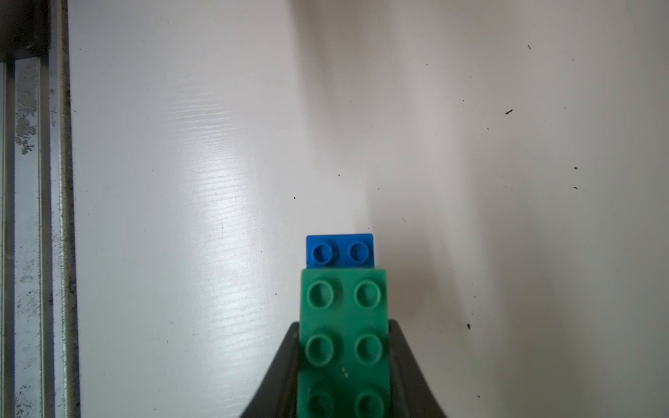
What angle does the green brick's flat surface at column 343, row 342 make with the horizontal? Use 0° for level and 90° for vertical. 5°
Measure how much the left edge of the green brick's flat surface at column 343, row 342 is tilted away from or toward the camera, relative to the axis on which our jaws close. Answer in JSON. {"direction": "away", "degrees": 2}
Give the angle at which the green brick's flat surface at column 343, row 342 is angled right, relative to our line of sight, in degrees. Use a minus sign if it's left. -1
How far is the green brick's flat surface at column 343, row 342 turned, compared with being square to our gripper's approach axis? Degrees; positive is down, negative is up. -37
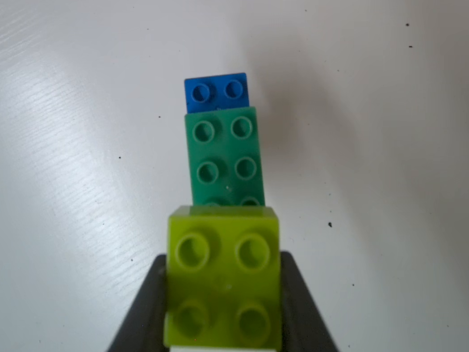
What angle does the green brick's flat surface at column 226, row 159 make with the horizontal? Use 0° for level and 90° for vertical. 6°
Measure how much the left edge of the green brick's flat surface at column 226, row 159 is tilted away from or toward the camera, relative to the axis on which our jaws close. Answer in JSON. {"direction": "away", "degrees": 2}
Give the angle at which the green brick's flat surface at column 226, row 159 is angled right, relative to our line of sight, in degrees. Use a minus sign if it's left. 0
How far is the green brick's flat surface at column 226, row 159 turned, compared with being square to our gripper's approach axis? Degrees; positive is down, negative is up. -29
